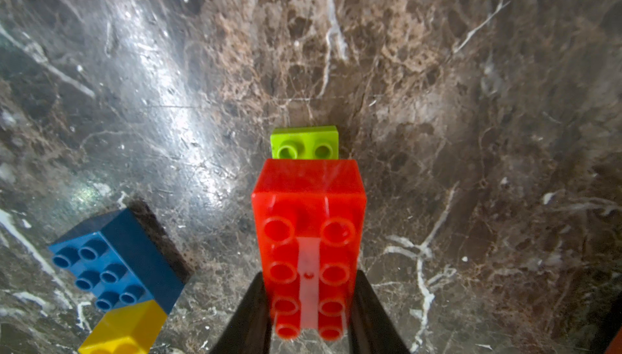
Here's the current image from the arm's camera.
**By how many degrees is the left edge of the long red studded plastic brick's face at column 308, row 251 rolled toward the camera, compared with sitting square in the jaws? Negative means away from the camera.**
-1

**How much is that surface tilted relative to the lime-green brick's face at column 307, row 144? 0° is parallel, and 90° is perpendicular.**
2°

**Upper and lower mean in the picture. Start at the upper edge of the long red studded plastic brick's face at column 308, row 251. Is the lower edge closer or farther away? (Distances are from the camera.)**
farther away

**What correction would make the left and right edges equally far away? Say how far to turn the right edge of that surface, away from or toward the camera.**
turn it 2° away from the camera

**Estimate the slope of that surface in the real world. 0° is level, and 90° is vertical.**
3°

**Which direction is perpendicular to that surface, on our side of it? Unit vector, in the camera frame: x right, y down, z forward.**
x=-0.01, y=0.50, z=-0.87

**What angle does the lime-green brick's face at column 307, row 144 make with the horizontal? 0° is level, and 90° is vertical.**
1°

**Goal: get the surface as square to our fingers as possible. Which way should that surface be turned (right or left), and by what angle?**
0°

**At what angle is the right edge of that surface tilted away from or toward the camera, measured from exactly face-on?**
1° toward

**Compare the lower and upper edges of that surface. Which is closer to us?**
upper

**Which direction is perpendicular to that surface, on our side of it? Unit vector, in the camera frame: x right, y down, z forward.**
x=0.00, y=0.48, z=-0.88

